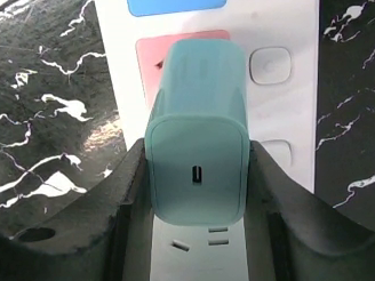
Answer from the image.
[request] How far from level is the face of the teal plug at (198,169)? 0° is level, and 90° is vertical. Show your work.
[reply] Normal (right, down, forward): [-0.08, 0.59, -0.80]
Up: [0.00, 0.58, -0.81]
Result: 5 degrees
